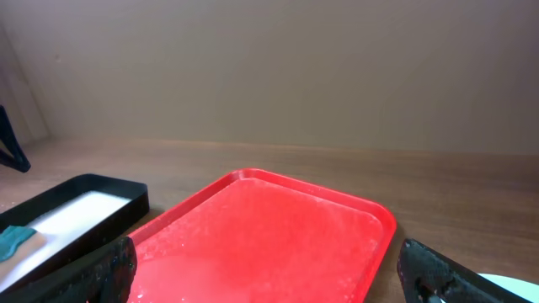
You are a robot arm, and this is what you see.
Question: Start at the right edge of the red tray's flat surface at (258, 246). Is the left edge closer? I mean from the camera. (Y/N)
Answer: N

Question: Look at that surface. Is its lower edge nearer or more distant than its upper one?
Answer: Nearer

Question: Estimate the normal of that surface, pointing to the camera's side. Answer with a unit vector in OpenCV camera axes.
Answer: (-0.08, -0.91, -0.42)

